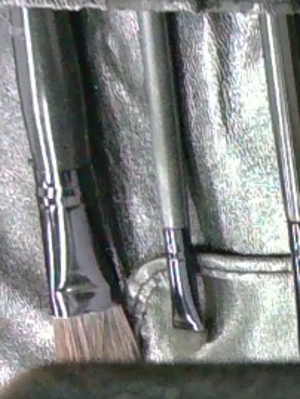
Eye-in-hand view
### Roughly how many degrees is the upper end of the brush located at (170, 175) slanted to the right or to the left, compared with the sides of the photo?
6 deg left

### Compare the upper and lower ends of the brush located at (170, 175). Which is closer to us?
upper

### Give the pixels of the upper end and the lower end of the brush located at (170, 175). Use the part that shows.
(152, 12) and (188, 334)

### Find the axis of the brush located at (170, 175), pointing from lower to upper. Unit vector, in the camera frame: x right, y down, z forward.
x=-0.11, y=-0.95, z=-0.28

